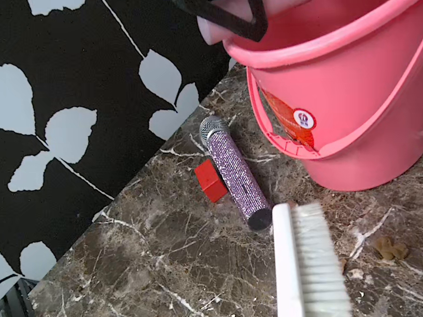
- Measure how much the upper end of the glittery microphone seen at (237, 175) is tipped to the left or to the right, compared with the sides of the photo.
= 28° left
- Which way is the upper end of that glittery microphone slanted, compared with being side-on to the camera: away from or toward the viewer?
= Away
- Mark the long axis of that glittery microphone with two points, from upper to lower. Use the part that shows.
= (206, 117) and (265, 228)
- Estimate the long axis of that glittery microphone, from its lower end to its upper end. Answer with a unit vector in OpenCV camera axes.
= x=-0.26, y=-0.50, z=0.83
